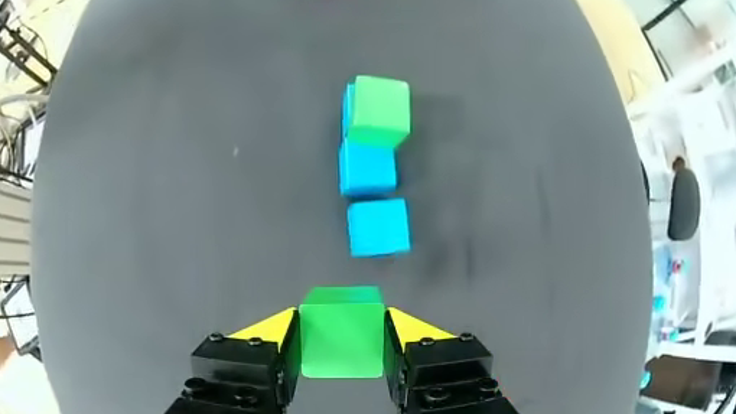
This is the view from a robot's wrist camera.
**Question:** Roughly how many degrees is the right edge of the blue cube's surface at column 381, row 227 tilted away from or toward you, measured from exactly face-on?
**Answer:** away by 12°

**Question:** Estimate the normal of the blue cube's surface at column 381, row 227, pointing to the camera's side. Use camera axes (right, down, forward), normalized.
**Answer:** x=0.16, y=-0.14, z=-0.98

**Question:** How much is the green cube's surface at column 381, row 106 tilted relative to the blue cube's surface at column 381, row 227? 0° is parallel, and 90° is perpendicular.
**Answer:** 1°

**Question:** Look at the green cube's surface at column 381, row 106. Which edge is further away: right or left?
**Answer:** right

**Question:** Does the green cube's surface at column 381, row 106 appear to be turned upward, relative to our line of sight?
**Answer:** yes

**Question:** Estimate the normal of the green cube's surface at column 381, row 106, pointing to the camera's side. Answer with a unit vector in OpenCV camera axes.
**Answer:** x=0.17, y=-0.13, z=-0.98

